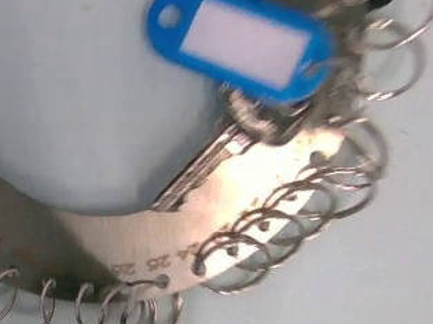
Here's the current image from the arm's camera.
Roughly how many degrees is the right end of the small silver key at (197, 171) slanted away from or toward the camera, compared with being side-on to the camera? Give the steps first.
Ends: right (242, 128); left (154, 212)
Axis, left to right (right, down, forward): [0.72, -0.69, 0.04]
Result: 0°.
